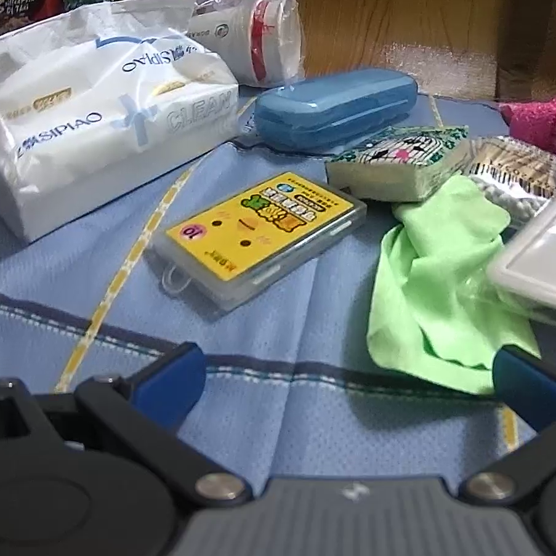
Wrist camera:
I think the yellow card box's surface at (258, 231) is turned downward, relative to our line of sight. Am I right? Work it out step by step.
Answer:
Normal (right, down, forward): (-0.01, -0.73, -0.68)
Result: Nope.
